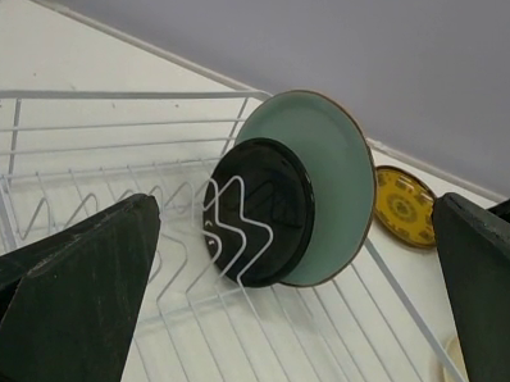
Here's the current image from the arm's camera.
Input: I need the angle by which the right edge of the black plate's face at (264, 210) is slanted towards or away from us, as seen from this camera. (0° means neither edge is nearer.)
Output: 42° towards us
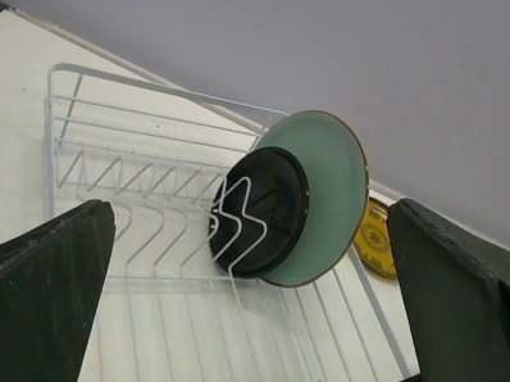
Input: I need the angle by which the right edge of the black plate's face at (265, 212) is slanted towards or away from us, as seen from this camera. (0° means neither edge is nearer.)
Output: 41° towards us
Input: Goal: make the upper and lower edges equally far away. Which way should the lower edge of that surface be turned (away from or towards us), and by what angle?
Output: Turn it 9° away from us
